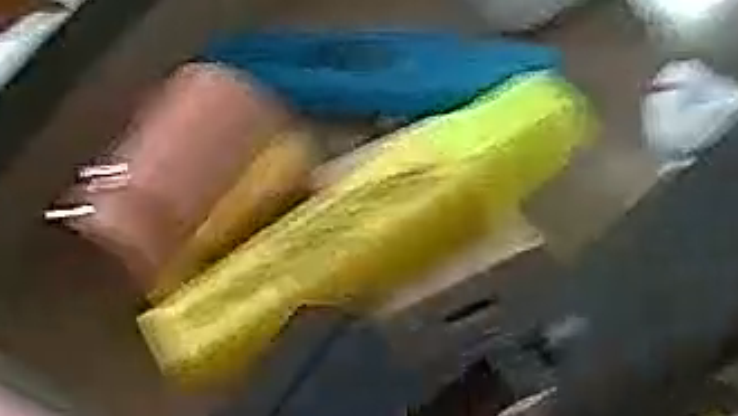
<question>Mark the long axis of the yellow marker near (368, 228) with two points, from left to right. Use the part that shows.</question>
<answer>(155, 358) and (585, 97)</answer>
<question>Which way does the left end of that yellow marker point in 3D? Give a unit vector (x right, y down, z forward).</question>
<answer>(-0.85, 0.51, -0.10)</answer>
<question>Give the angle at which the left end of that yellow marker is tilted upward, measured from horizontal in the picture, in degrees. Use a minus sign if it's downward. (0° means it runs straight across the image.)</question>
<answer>-31</answer>
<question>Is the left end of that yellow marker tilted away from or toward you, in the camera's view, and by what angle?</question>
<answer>Toward me by 5°</answer>
